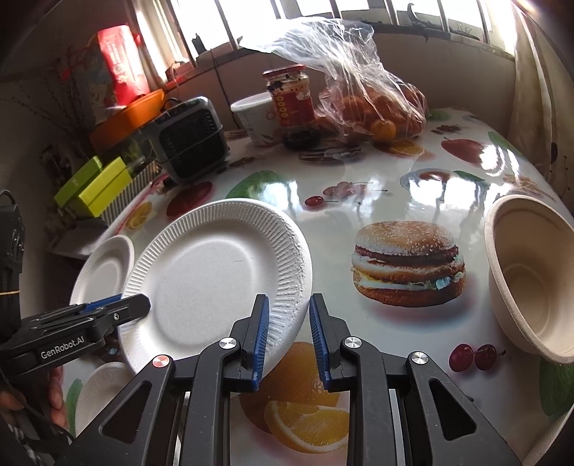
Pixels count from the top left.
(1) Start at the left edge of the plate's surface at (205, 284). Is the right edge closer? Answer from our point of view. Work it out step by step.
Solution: Normal (right, down, forward): (-0.25, -0.61, -0.75)
Result: yep
